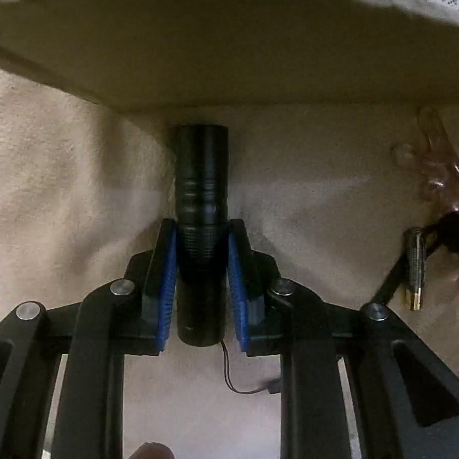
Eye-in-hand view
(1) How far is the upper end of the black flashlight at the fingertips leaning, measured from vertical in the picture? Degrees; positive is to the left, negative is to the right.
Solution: -1
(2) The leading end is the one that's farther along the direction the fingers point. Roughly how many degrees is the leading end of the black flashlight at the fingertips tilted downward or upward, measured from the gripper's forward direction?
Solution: 73° up
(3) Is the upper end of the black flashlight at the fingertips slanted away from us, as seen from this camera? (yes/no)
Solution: No
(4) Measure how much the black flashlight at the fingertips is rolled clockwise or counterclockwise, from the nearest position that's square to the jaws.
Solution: 0°
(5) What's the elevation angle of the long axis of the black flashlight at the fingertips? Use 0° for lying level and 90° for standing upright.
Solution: 0°
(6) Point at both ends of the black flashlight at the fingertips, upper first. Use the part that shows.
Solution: column 202, row 125 and column 200, row 346
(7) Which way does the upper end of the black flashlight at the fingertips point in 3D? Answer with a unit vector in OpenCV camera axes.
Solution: [0.02, -0.97, -0.24]
